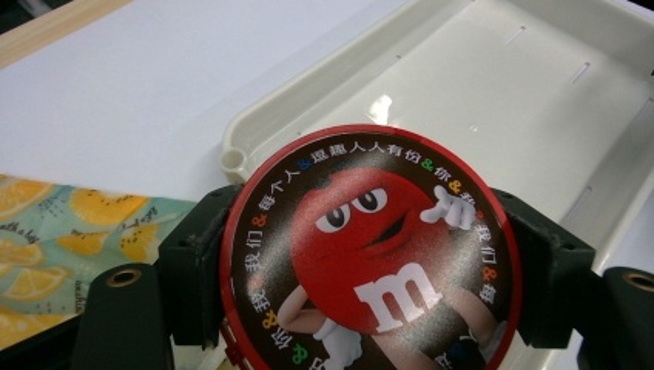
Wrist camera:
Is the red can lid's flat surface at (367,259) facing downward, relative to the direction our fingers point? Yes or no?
No

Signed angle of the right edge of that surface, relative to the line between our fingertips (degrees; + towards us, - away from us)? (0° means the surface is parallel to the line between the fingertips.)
-4

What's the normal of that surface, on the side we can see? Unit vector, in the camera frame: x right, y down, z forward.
x=0.06, y=-0.31, z=-0.95

